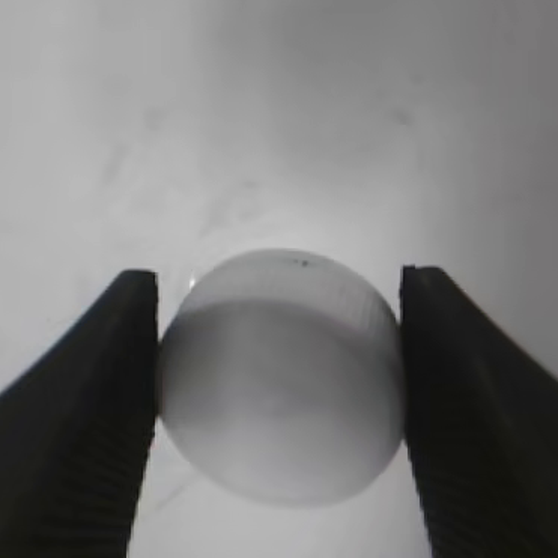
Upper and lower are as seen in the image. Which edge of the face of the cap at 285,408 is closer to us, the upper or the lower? Upper
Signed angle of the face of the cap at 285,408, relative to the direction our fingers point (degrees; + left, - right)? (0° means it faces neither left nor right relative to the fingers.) 9
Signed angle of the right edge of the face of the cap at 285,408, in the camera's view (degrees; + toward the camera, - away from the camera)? 9
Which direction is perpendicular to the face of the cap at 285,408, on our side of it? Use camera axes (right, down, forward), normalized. [-0.14, 0.37, -0.92]
